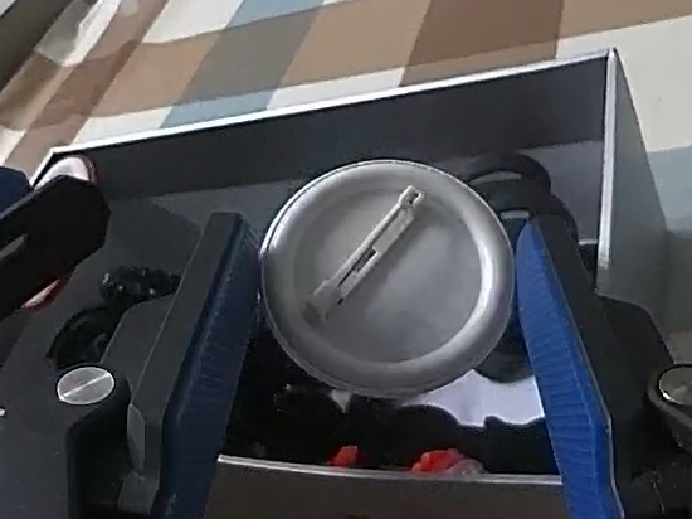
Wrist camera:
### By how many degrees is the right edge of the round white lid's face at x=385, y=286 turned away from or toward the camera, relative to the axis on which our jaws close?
0°

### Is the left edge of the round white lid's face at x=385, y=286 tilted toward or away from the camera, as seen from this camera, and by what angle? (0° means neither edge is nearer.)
1° away from the camera

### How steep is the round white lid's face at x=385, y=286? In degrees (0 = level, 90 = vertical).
31°

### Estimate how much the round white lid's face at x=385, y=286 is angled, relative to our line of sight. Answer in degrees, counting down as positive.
-17

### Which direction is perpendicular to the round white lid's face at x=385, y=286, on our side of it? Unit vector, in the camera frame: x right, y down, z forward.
(-0.06, -0.32, -0.94)

